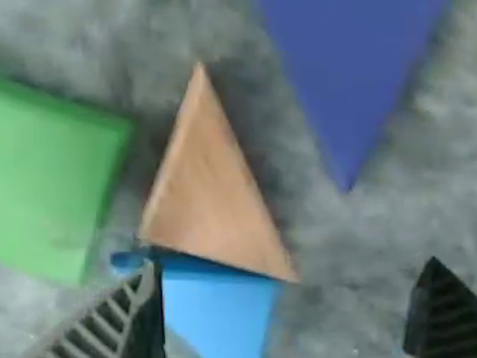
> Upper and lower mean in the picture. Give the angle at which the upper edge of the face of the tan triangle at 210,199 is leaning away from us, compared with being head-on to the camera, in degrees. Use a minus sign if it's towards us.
-27
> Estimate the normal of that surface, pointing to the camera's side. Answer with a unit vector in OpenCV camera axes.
(0.02, 0.42, -0.91)
